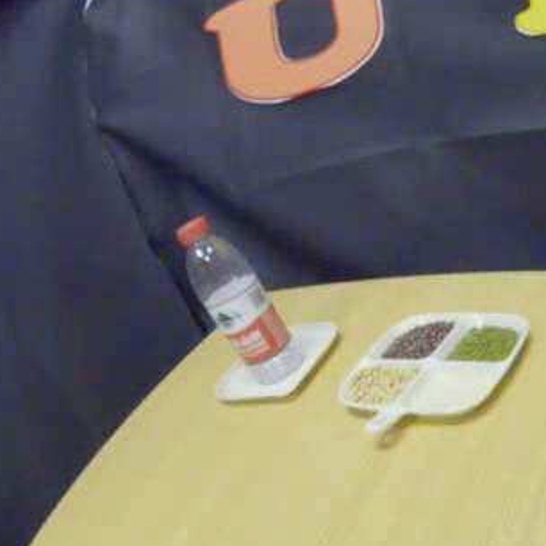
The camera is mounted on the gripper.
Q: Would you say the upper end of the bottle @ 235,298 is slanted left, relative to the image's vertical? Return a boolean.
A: True
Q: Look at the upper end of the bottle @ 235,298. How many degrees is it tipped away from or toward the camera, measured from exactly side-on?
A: Toward the camera by 7 deg
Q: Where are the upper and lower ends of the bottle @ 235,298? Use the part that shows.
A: 188,221 and 288,375
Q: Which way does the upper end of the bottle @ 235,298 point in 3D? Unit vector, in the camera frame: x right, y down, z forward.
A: [-0.50, -0.86, -0.12]
